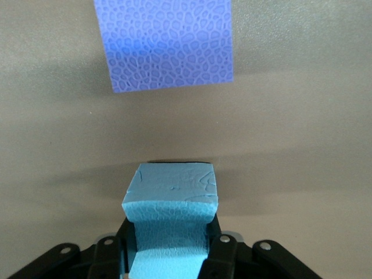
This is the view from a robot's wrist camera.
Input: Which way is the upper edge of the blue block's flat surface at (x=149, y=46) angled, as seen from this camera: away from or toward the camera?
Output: Toward the camera
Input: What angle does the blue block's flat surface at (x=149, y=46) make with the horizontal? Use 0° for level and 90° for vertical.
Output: 11 degrees
